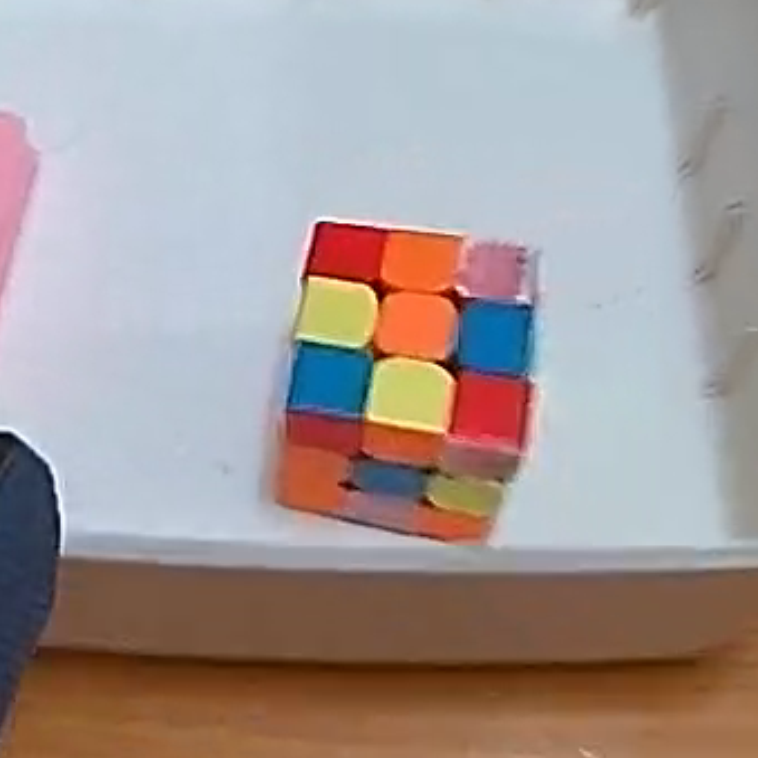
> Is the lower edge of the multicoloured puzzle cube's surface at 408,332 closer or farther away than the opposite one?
closer
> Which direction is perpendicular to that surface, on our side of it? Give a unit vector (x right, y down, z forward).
[0.00, -0.49, -0.87]
